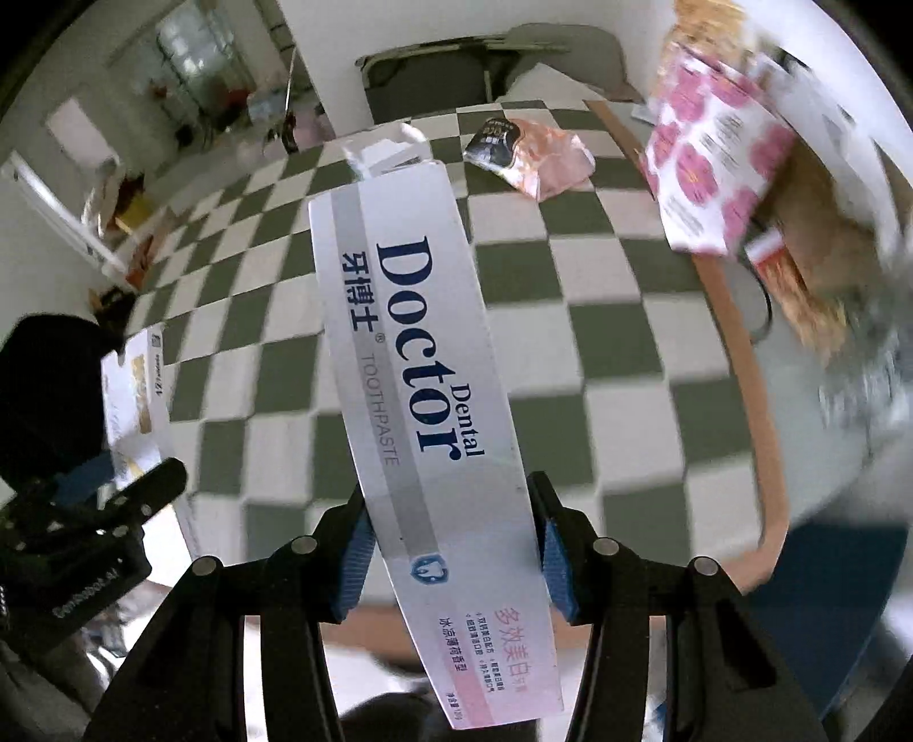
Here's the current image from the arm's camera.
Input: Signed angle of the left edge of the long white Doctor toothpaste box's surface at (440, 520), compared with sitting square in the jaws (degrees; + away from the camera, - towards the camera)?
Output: 1
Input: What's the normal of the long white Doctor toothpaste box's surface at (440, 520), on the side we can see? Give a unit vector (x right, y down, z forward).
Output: x=0.00, y=-0.02, z=-1.00
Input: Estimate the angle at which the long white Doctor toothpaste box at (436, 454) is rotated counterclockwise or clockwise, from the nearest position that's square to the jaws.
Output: Counterclockwise by 14°
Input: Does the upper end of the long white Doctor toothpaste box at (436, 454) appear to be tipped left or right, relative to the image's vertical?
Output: Left
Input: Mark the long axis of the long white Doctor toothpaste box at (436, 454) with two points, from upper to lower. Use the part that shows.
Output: (372, 172) and (514, 726)
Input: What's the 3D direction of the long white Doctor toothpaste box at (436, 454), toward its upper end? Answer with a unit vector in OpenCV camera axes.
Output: x=-0.23, y=-0.97, z=0.00
